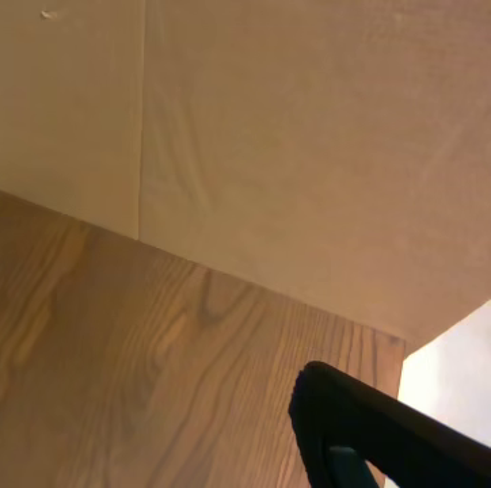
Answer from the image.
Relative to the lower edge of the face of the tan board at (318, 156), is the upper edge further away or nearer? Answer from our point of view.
Nearer.
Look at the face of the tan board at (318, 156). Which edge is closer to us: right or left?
Right.
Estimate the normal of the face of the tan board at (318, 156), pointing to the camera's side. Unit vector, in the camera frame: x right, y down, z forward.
(-0.29, 0.75, -0.60)
